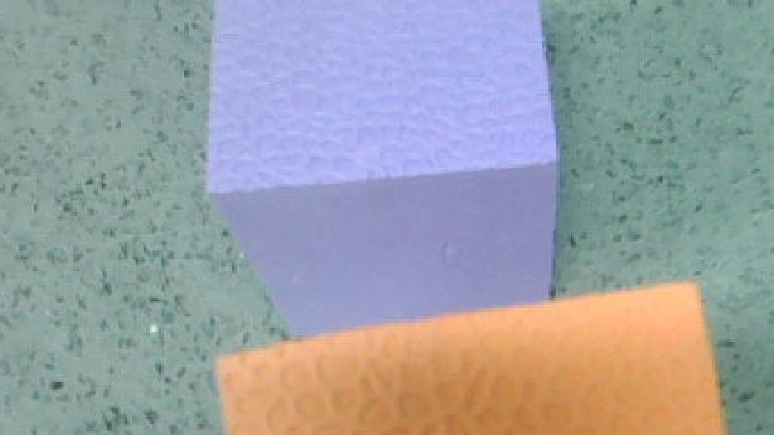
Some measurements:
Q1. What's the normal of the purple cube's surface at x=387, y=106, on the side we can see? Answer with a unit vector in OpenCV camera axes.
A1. (-0.15, -0.54, -0.83)

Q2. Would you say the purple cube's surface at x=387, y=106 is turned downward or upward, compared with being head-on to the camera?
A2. upward

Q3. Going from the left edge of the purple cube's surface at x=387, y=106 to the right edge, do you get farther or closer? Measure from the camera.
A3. closer

